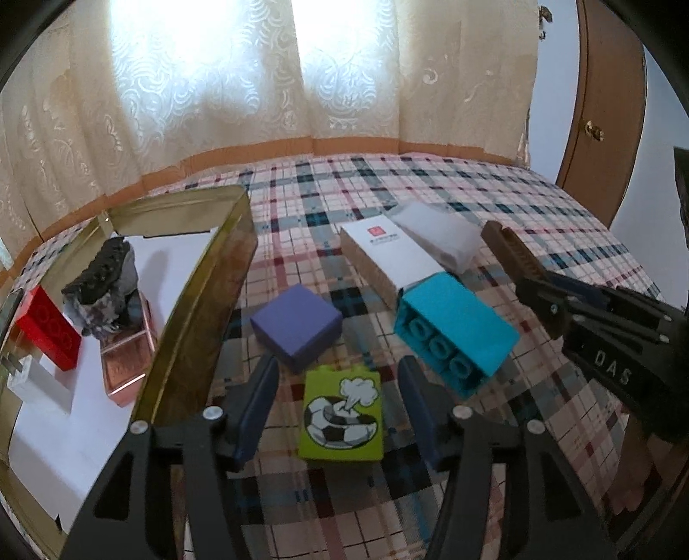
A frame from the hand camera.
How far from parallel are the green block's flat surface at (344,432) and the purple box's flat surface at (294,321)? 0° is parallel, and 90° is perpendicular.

18°

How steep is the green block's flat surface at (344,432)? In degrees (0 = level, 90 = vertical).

18°

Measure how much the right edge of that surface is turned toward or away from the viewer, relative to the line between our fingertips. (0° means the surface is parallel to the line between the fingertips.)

Toward the viewer by 4°

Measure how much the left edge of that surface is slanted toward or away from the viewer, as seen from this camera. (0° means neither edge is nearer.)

Away from the viewer by 1°

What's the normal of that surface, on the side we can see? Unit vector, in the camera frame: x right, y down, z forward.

x=-0.02, y=-0.47, z=-0.88

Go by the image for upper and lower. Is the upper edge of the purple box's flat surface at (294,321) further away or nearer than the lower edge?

Further away

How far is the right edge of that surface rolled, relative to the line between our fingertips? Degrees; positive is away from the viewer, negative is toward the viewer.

0

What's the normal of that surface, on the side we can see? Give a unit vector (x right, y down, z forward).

x=0.04, y=-0.71, z=-0.70

